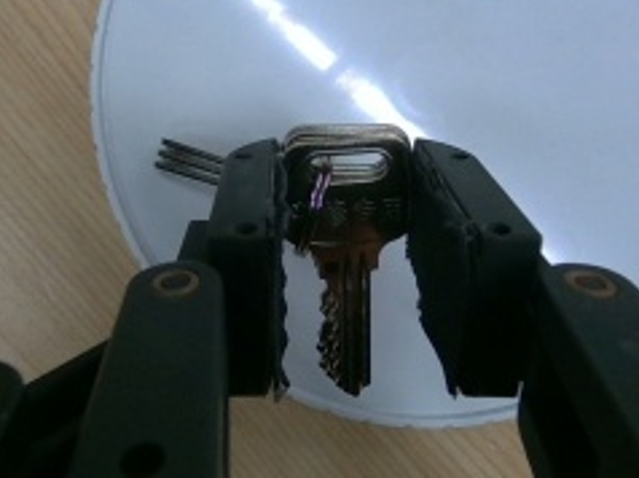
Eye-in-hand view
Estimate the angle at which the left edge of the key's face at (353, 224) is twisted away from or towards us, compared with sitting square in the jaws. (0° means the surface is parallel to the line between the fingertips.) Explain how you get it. Normal (right, down, forward): (0.10, 0.10, -0.99)
Line between the fingertips: (1.00, 0.00, 0.04)
Result: Towards us by 3°
